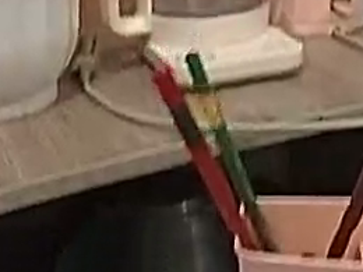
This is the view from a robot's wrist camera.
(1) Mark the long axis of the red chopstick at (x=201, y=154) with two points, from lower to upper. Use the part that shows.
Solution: (x=251, y=252) and (x=153, y=56)
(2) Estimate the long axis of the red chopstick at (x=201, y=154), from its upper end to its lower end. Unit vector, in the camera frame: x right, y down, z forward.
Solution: (0.42, 0.80, 0.43)
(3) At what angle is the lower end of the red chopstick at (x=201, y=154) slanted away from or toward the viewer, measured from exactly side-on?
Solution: Away from the viewer by 28 degrees
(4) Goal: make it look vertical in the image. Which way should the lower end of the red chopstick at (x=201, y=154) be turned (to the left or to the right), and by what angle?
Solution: Turn it to the left by 26 degrees
